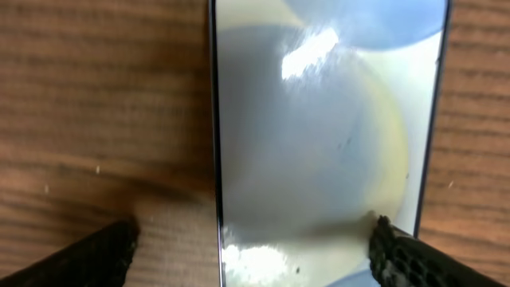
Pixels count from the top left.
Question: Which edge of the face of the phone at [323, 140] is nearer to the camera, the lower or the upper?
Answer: upper

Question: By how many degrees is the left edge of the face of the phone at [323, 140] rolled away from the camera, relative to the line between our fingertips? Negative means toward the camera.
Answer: -3

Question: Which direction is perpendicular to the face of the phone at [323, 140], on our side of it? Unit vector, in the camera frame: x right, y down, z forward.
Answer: x=0.05, y=0.23, z=-0.97

